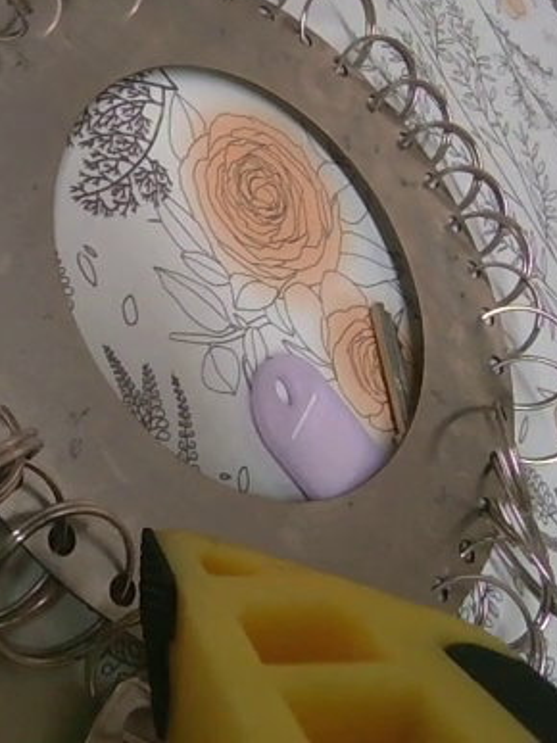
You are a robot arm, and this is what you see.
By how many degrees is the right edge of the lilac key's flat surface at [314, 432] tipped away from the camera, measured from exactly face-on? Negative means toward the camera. 47
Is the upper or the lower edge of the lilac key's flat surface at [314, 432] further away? the upper edge
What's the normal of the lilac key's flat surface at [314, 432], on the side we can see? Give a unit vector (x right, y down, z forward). [0.69, -0.26, -0.68]
